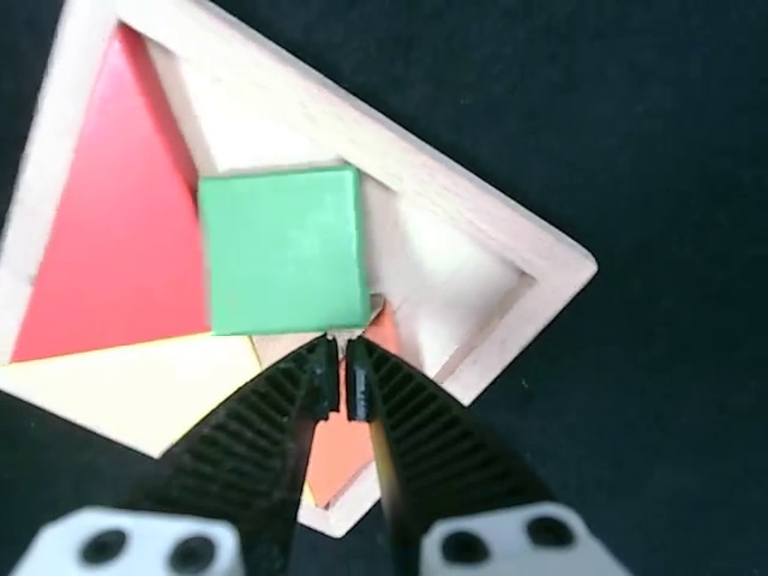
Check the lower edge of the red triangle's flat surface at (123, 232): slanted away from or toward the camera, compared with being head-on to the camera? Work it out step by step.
Normal (right, down, forward): (-0.07, 0.45, -0.89)
Result: away from the camera
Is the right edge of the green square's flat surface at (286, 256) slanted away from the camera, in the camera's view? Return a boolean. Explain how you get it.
Normal (right, down, forward): (-0.10, 0.31, -0.95)
Result: false
